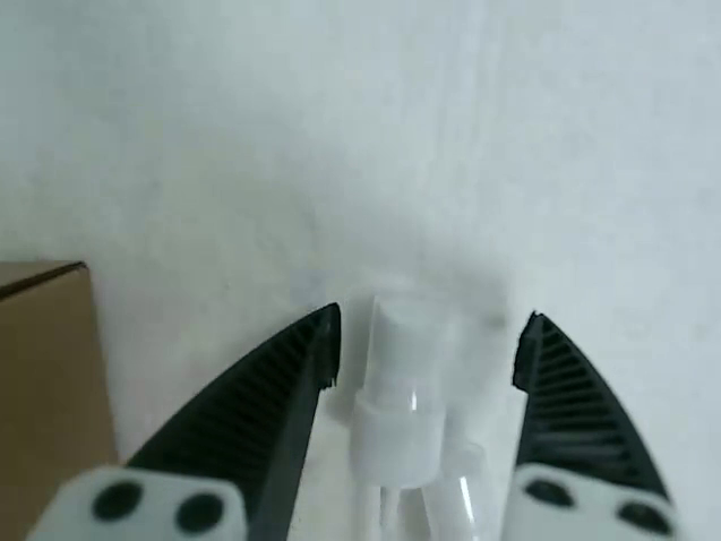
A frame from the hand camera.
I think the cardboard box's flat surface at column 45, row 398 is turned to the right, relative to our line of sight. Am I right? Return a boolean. True
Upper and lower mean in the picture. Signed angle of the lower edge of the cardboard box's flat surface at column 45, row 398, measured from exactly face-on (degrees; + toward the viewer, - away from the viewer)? 7
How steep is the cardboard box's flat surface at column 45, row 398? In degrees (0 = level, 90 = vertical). 84°
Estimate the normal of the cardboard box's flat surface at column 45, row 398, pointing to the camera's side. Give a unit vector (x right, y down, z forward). (0.99, -0.09, 0.09)
